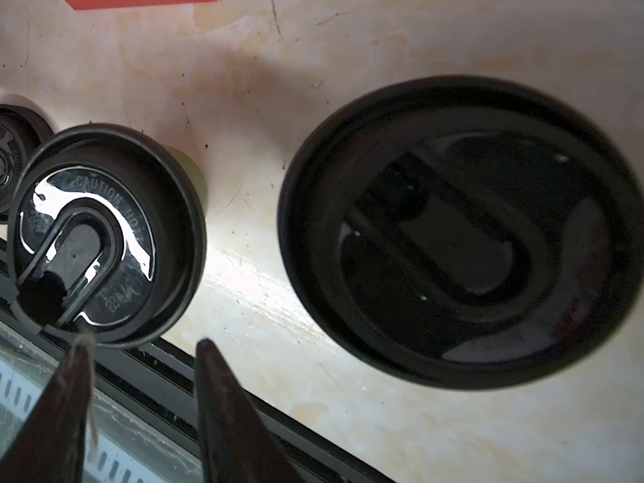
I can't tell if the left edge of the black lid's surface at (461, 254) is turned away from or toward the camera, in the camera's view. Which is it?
toward
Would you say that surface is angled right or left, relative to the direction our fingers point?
left
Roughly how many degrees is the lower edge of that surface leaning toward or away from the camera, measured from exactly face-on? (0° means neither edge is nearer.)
away by 20 deg
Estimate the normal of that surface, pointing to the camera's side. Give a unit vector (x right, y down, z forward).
[0.12, 0.32, -0.94]
